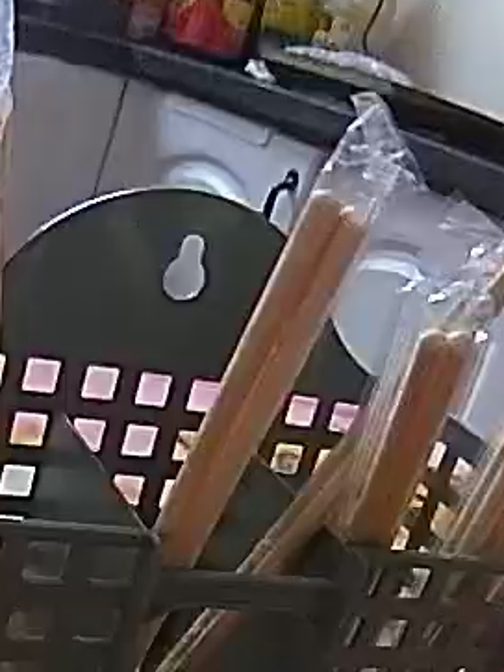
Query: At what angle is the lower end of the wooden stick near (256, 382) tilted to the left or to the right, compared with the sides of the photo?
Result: 27 degrees to the left
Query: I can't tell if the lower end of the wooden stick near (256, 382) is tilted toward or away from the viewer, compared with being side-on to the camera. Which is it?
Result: away from the viewer
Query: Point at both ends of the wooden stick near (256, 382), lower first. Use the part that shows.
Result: (166, 563) and (346, 203)
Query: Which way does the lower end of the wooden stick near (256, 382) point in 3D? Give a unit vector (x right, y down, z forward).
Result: [-0.35, 0.73, 0.58]
